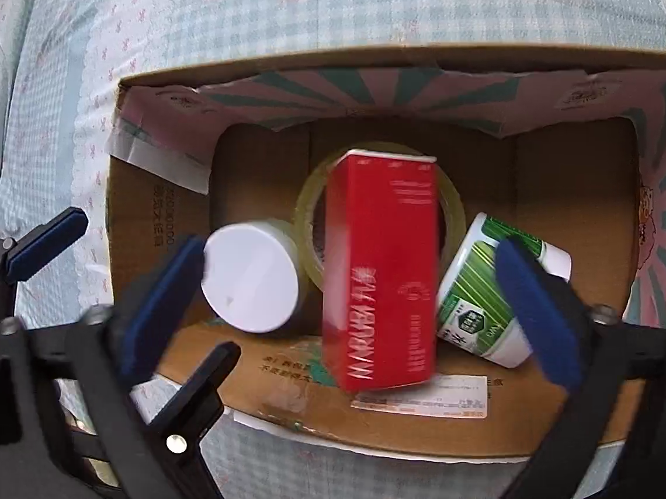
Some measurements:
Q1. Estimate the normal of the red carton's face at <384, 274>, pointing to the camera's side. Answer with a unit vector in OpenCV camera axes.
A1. x=0.12, y=-0.03, z=-0.99

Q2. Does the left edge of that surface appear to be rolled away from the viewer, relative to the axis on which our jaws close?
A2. no

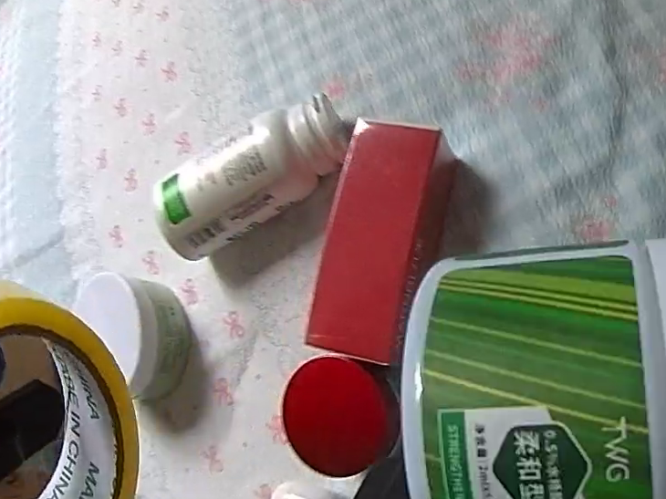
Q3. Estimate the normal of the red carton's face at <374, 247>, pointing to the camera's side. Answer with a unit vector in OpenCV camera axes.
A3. x=-0.39, y=-0.18, z=-0.90

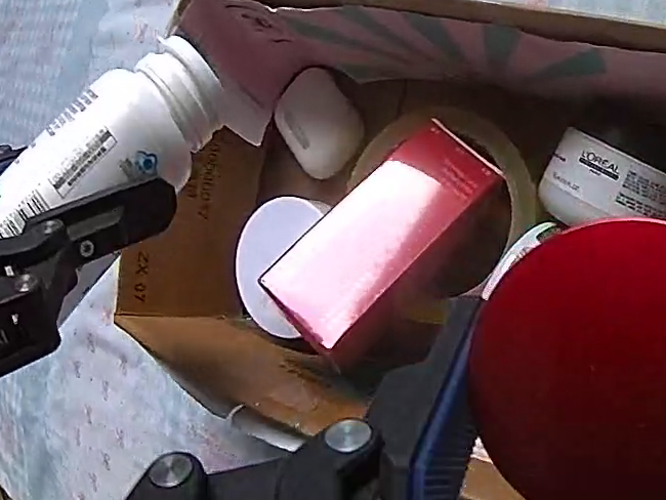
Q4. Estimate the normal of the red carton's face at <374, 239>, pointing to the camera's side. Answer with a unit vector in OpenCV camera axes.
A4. x=-0.12, y=-0.37, z=-0.92

